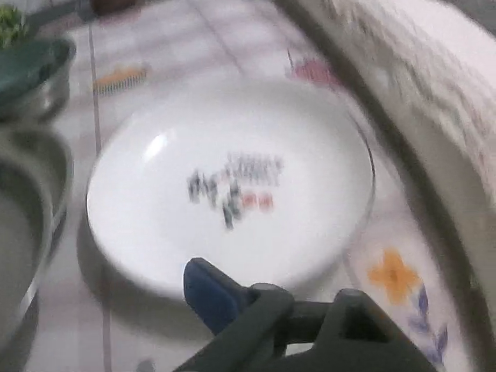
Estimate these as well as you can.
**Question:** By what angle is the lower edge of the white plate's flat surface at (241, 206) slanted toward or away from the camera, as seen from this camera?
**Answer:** toward the camera by 37°

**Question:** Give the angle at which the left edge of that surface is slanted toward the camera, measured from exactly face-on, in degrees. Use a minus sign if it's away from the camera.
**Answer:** -4

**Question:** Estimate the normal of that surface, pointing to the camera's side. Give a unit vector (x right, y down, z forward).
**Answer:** [-0.05, -0.64, -0.77]

